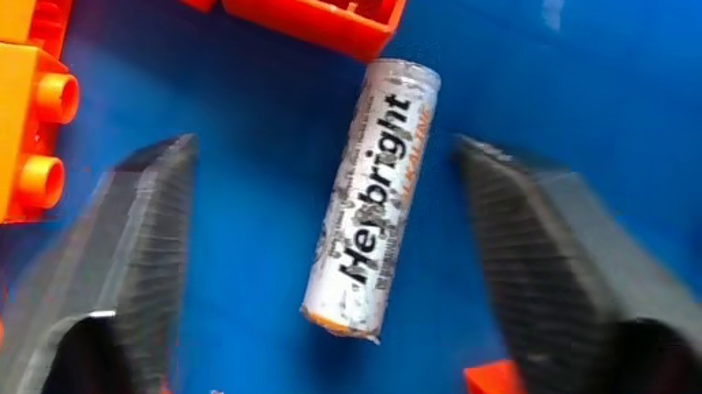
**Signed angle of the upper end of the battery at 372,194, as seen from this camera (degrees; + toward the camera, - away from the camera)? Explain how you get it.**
Ends: upper 407,61; lower 335,334
Axis, lower to upper (right, down, forward): (0.27, -0.96, 0.09)
Result: -6

